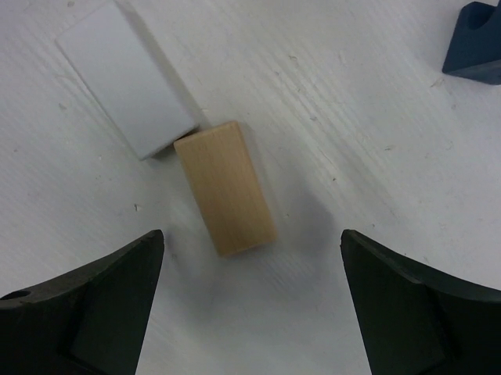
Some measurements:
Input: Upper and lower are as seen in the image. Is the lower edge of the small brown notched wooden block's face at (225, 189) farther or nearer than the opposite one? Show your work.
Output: Normal (right, down, forward): [0.07, 0.20, -0.98]
Result: Farther
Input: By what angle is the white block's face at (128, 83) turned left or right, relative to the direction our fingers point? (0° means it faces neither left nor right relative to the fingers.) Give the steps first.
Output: Normal (right, down, forward): [0.06, 0.20, -0.98]
Fingers: [0.01, -0.76, 0.65]
Result: Right by 6°
